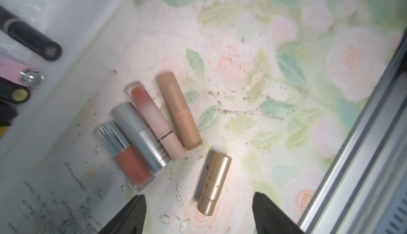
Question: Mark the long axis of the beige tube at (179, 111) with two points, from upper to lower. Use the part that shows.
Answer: (163, 73) and (195, 147)

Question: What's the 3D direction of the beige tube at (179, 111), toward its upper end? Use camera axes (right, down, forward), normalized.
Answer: x=-0.42, y=-0.91, z=0.03

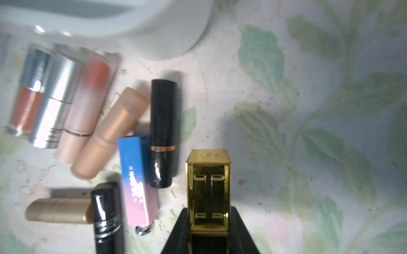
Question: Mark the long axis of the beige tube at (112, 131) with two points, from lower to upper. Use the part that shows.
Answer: (79, 178) and (139, 93)

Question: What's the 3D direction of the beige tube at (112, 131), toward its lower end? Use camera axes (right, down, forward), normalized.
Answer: x=-0.65, y=0.75, z=0.11

